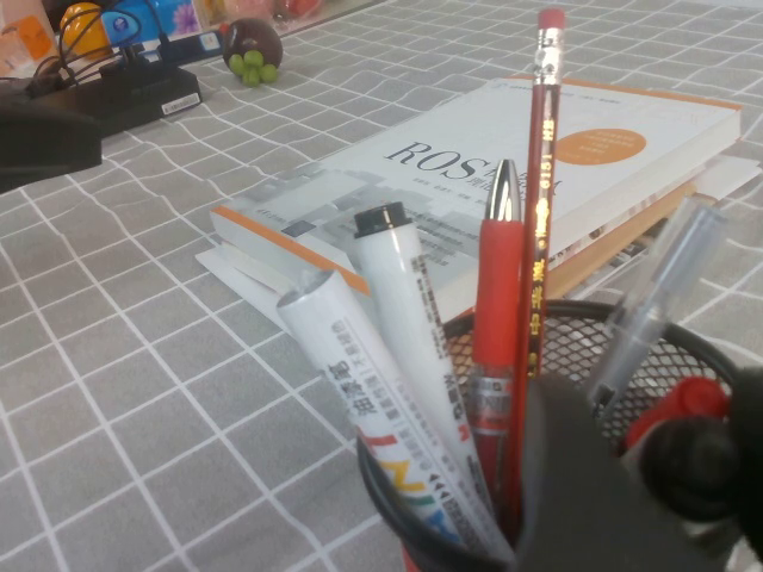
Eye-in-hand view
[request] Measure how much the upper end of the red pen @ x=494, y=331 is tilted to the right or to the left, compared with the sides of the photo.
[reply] 4° to the right.
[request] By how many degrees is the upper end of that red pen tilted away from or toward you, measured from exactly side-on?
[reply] 6° toward me.
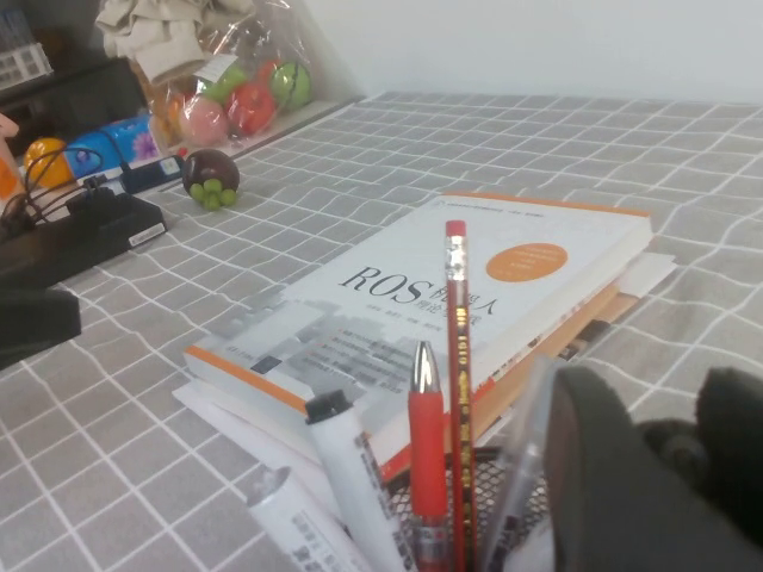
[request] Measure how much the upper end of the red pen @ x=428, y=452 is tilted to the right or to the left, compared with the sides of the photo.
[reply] 3° to the left.
